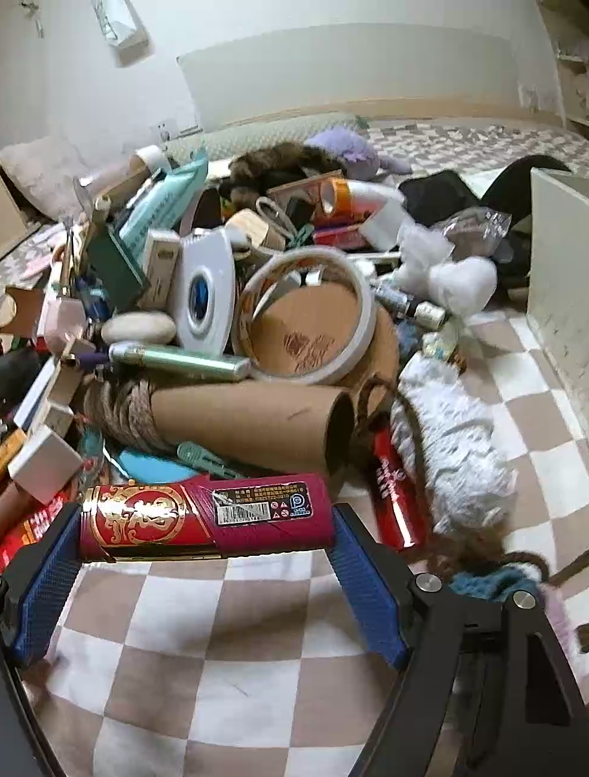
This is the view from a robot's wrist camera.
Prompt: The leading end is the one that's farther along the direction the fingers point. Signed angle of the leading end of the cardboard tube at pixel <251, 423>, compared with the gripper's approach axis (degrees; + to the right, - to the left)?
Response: -50

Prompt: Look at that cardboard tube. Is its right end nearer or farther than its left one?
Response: nearer

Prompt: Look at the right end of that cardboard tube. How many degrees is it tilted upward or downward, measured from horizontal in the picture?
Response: 8 degrees down

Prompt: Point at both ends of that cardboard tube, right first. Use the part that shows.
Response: <351, 437> and <150, 408>

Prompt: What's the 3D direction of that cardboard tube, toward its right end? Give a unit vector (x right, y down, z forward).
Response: (0.89, 0.07, -0.44)

